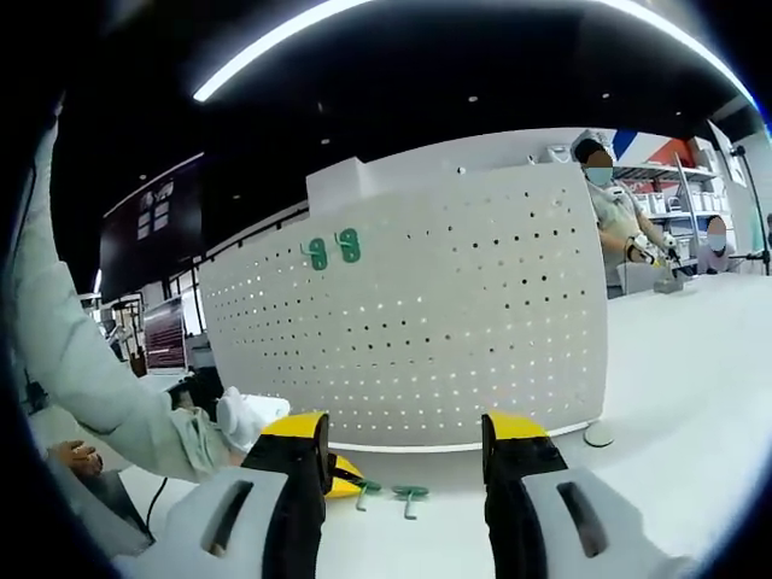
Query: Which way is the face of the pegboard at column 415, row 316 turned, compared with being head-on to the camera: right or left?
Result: Left.
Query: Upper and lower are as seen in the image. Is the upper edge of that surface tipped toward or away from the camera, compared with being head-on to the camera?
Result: Toward.
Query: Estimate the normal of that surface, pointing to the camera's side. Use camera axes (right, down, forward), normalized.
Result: [-0.30, 0.09, -0.95]
